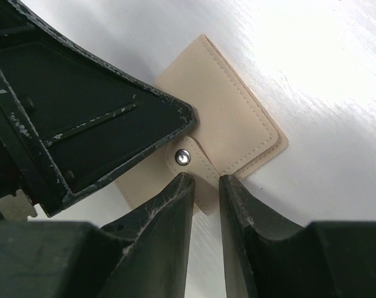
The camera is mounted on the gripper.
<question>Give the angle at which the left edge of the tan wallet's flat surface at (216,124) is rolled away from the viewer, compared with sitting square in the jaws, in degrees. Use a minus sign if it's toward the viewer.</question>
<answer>18</answer>
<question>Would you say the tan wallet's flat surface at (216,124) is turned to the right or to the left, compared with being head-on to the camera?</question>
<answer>to the left</answer>
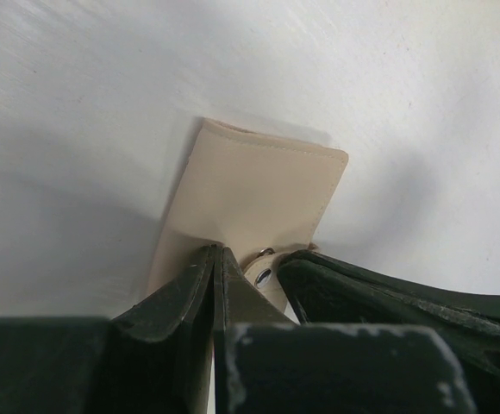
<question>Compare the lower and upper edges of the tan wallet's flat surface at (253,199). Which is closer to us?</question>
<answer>the upper edge</answer>
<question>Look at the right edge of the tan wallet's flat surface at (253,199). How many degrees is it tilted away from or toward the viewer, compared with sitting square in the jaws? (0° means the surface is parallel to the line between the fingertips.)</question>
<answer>away from the viewer by 33°</answer>
